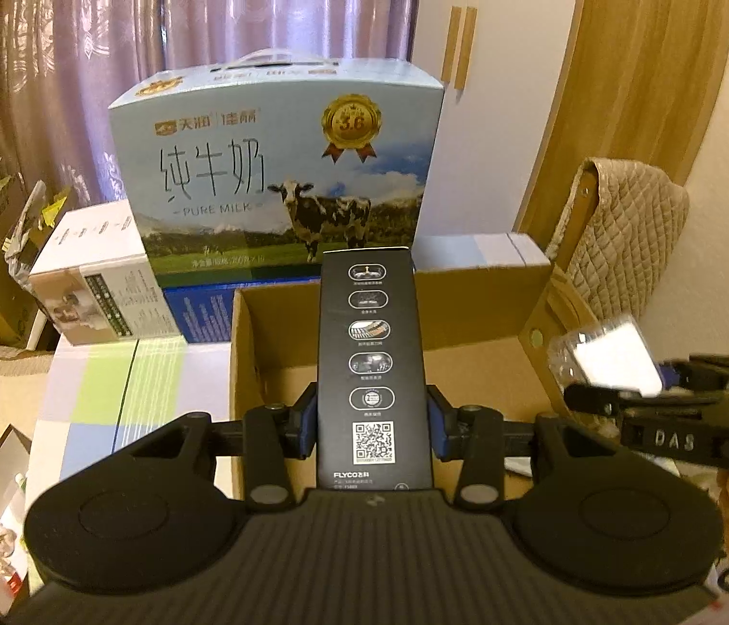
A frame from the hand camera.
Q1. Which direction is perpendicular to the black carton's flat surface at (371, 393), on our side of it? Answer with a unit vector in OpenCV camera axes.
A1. (-0.01, -0.48, -0.88)

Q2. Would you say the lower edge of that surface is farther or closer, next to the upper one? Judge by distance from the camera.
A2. closer

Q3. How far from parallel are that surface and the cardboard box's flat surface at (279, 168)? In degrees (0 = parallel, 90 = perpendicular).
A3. 77°

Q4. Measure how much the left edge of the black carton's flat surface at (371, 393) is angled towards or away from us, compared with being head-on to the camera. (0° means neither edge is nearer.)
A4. 1° towards us

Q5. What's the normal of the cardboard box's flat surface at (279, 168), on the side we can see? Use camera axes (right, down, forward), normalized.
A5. (0.16, 0.73, -0.66)

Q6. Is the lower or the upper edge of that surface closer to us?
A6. the upper edge

